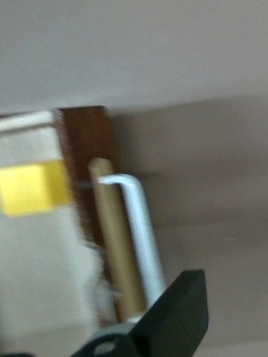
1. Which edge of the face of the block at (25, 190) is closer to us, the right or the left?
the right edge
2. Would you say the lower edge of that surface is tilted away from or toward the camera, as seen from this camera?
away from the camera
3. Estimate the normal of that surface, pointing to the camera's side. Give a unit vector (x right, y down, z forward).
[-0.48, 0.19, -0.86]
